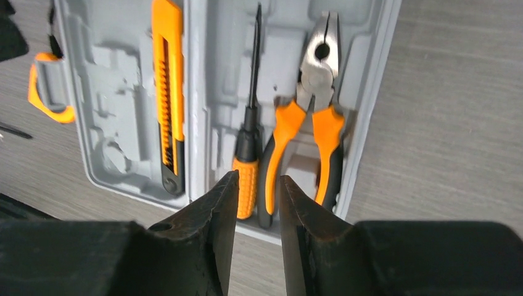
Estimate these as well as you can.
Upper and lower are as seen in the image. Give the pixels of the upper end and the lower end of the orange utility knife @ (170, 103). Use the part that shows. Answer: (166, 0) and (175, 196)
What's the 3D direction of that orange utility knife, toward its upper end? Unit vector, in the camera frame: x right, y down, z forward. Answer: [0.08, -0.92, -0.38]
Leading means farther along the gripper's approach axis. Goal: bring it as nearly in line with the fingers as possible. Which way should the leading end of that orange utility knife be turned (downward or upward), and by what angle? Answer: Turn it 62 degrees down.
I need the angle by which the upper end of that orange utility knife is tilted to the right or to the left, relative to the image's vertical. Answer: 3 degrees left.
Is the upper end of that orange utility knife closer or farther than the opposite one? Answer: Closer.
